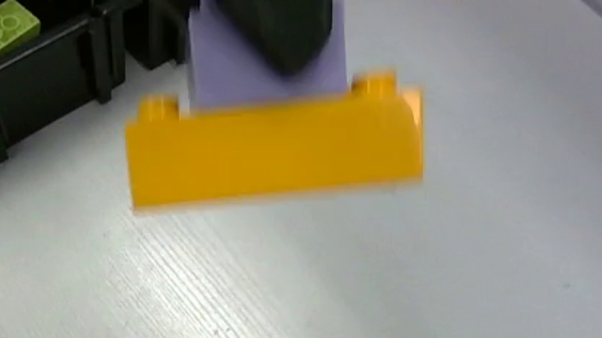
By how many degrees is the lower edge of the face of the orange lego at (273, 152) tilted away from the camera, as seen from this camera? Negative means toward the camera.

-4

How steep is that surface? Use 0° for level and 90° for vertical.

34°.

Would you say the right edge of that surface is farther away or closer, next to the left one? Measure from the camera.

Farther away.

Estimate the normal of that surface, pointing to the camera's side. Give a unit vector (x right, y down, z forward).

(0.19, -0.04, -0.98)

